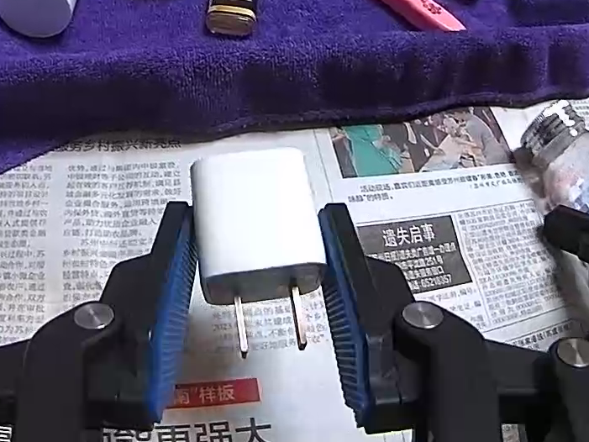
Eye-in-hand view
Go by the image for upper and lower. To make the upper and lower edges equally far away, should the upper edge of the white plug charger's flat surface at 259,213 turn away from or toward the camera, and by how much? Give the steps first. Normal (right, down, forward): x=0.15, y=-0.37, z=-0.92
Result: turn it 23° toward the camera
